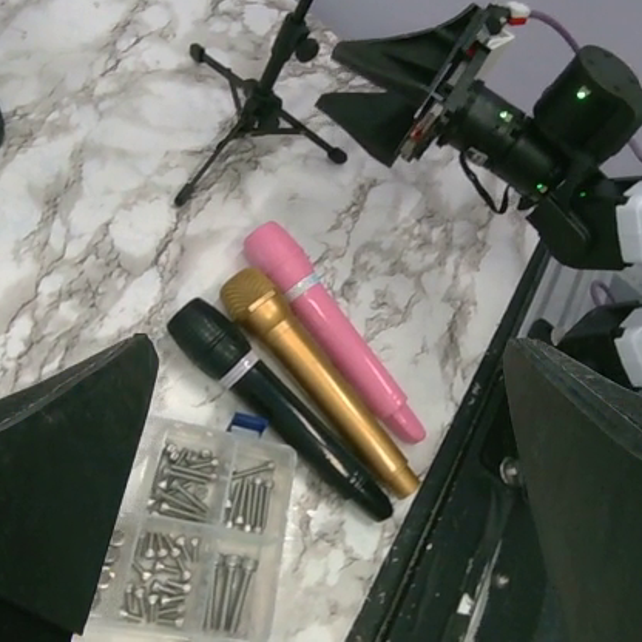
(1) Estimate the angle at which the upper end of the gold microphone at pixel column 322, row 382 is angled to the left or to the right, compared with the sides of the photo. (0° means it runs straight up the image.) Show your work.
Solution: Ends: upper column 234, row 275; lower column 414, row 491
Result: 40° left.
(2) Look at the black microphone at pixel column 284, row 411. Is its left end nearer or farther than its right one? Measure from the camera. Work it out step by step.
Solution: Ends: left column 180, row 310; right column 390, row 515
Axis, right to left (right, down, forward): [-0.70, -0.70, -0.12]
Result: Nearer.
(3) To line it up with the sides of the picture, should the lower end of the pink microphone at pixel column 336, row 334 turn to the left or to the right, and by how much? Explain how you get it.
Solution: Ends: lower column 416, row 443; upper column 258, row 228
Result: Turn it 36° left.
